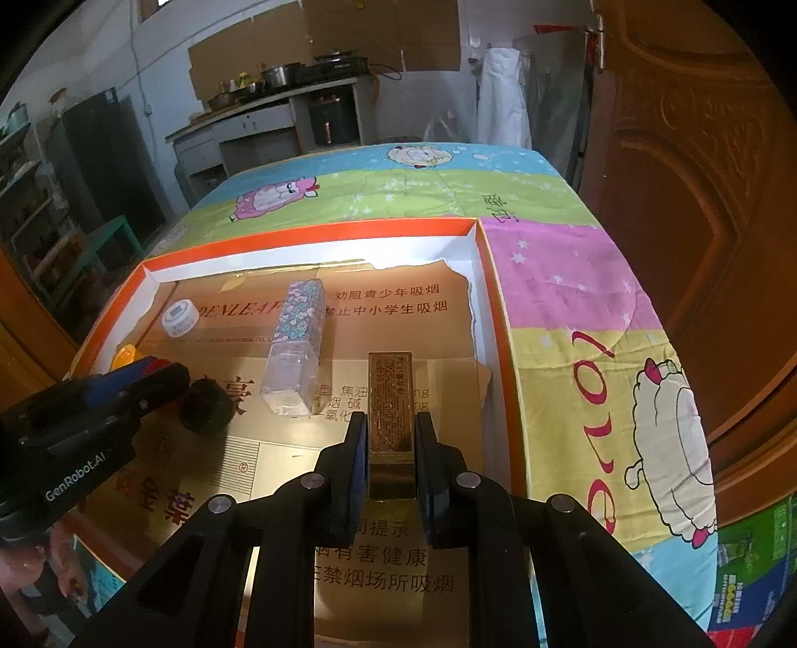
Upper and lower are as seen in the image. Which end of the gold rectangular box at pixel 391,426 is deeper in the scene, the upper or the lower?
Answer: The upper end.
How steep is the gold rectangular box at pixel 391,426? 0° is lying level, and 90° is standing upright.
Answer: 10°.
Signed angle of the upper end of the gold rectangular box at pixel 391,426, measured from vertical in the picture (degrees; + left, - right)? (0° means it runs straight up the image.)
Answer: -3
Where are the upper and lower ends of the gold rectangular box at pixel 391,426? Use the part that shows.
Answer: 394,352 and 387,500
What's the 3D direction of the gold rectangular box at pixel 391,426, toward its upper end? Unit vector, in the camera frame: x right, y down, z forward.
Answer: x=0.04, y=-0.85, z=0.52
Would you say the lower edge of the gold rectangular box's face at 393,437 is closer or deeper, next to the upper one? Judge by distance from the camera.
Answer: Closer.
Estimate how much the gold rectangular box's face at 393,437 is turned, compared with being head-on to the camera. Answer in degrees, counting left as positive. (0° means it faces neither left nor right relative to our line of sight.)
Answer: 5
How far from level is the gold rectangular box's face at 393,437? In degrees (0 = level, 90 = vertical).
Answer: 11°.
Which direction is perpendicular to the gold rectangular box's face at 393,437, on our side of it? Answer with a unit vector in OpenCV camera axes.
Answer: x=-0.08, y=-0.51, z=-0.86
